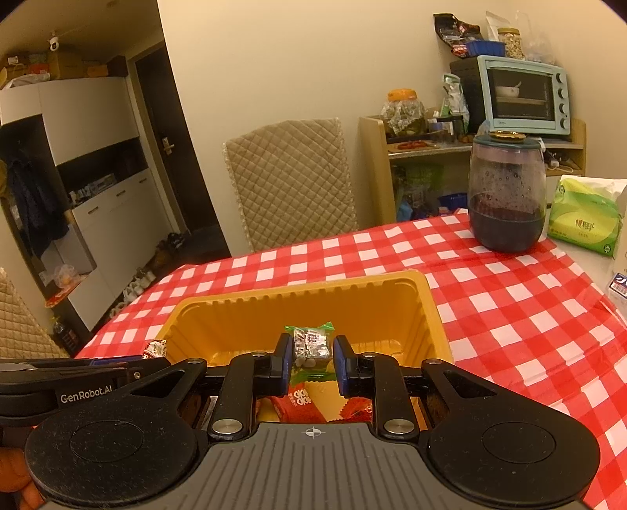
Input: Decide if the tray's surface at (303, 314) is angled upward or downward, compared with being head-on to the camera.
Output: down
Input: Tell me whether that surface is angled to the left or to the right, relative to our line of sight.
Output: left
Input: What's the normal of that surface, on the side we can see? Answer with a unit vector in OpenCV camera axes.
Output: x=-0.17, y=0.25, z=-0.95
